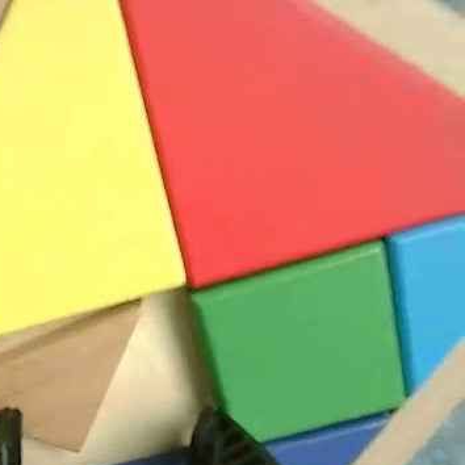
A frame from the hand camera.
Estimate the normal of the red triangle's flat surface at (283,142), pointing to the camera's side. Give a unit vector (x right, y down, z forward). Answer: x=0.24, y=0.23, z=-0.94
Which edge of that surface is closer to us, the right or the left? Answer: the left edge
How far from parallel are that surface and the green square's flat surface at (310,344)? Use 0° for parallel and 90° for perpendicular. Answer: 1 deg
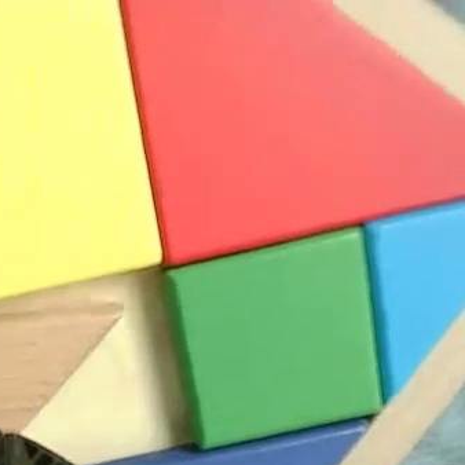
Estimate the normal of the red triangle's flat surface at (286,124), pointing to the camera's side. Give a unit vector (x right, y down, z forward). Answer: x=0.29, y=0.08, z=-0.95
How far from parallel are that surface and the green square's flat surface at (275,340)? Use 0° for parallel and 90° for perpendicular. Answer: 1 deg
